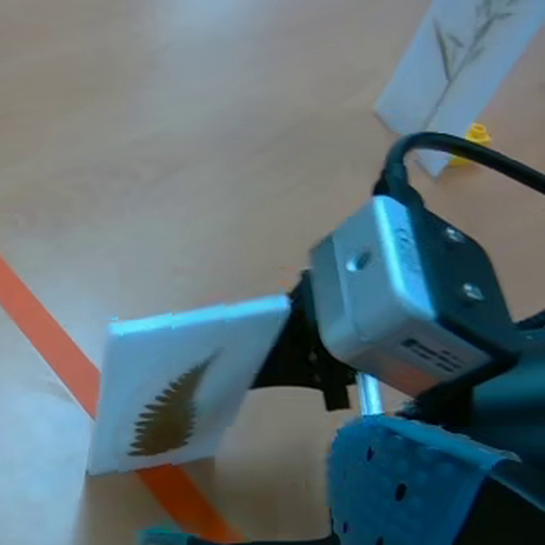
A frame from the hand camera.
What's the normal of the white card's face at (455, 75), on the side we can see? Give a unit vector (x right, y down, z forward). x=-0.84, y=0.09, z=-0.54
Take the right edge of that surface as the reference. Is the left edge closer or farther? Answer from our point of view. farther
